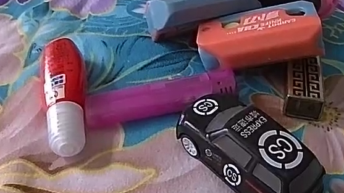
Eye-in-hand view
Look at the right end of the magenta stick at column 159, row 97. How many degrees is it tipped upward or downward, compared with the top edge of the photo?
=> upward by 15 degrees
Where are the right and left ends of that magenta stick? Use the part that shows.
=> column 235, row 77 and column 84, row 117
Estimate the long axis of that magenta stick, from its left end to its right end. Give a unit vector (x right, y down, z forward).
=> x=0.97, y=-0.25, z=0.02
